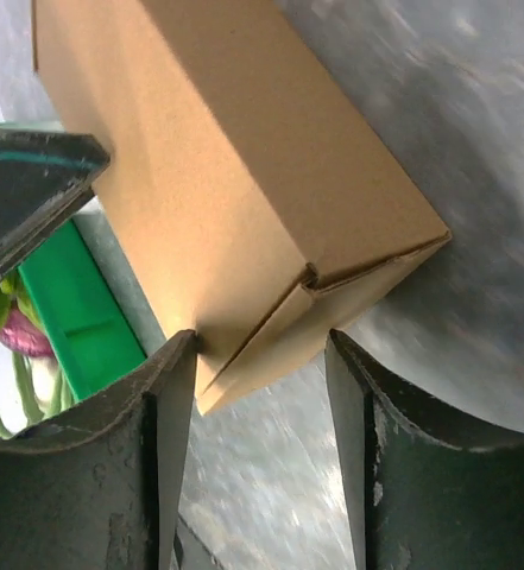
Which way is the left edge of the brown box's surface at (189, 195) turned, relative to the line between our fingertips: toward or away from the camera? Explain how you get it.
Normal (right, down, forward): x=-0.79, y=0.26, z=-0.56
Line between the fingertips: x=1.00, y=-0.01, z=0.00
Result: Away from the camera.
